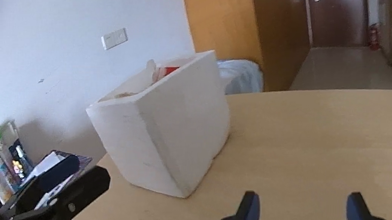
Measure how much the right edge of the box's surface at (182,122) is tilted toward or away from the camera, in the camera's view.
Away from the camera by 46 degrees.
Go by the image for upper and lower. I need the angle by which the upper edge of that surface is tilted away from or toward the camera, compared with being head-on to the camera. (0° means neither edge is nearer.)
Toward the camera by 2 degrees.
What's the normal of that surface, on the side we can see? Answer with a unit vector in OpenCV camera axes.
[0.76, 0.00, -0.65]
